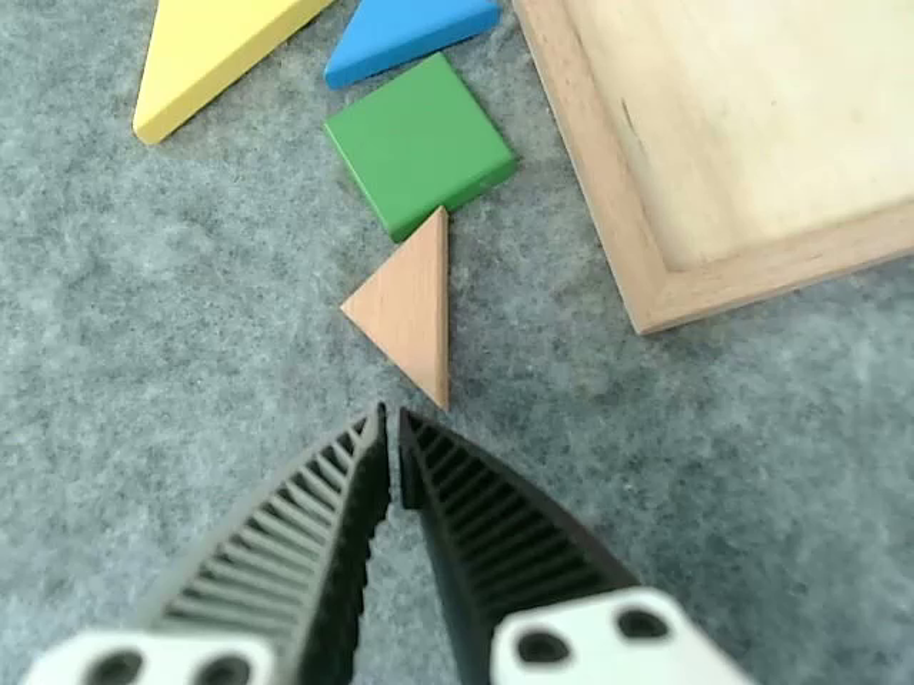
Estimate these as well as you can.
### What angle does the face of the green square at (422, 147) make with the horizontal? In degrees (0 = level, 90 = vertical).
1°.

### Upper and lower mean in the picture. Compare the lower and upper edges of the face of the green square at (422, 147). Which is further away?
The upper edge.

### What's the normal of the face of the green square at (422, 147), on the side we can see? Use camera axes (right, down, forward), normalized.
[-0.10, -0.21, -0.97]

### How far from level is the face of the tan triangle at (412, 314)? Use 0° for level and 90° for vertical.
1°.

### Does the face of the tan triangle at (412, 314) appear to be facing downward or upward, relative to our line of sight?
Upward.

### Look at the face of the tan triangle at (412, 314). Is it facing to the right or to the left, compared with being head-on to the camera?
To the left.

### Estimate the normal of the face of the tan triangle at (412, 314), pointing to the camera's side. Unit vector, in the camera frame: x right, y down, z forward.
[-0.10, -0.21, -0.97]

